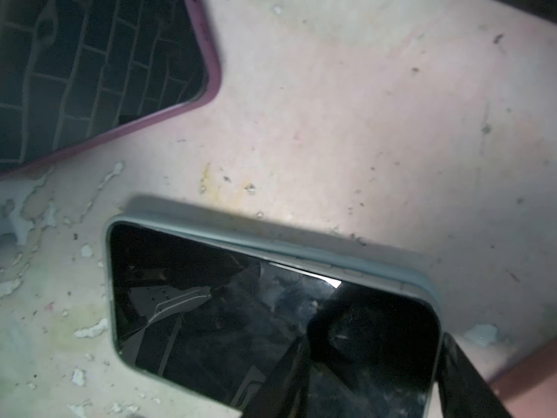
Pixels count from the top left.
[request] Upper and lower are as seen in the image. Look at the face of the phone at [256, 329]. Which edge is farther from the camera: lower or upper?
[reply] lower
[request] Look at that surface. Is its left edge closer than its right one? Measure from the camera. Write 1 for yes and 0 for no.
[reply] 0
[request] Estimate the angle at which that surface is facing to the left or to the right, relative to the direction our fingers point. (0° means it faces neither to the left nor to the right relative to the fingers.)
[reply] left by 12°
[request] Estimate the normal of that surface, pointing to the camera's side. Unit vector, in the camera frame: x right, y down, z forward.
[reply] x=-0.50, y=0.16, z=-0.85
